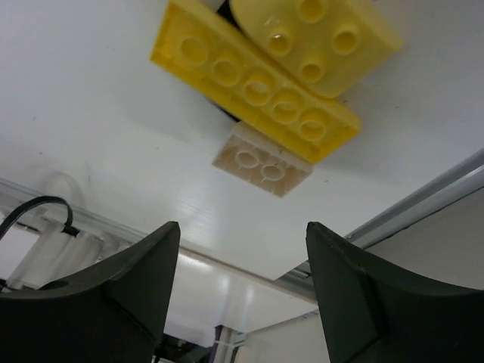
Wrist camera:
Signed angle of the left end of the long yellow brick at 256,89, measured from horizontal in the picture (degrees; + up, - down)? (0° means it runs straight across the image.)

37

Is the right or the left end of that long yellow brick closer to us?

Left.

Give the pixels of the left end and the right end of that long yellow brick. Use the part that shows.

160,18 and 342,153

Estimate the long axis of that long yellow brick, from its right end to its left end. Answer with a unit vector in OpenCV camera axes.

(-0.81, -0.47, -0.35)

